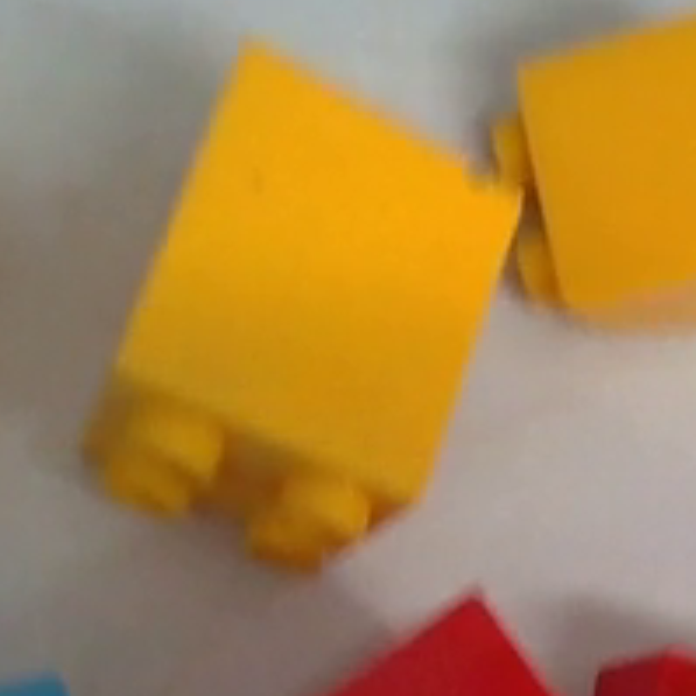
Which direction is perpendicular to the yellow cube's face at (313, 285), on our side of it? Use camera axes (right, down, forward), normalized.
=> (0.27, -0.30, -0.91)
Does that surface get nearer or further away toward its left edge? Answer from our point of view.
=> Nearer.
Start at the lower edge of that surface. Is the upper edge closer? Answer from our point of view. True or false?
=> False.
